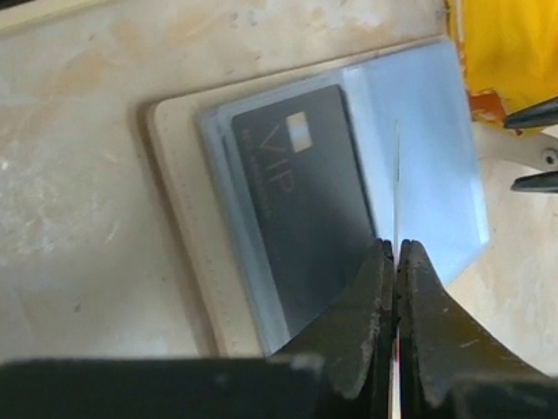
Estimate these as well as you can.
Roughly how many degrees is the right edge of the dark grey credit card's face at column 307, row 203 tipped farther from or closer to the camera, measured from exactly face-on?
49° farther from the camera
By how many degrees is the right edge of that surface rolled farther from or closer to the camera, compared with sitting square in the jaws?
57° farther from the camera
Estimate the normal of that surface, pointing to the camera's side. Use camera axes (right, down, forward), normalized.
x=0.72, y=-0.01, z=-0.70
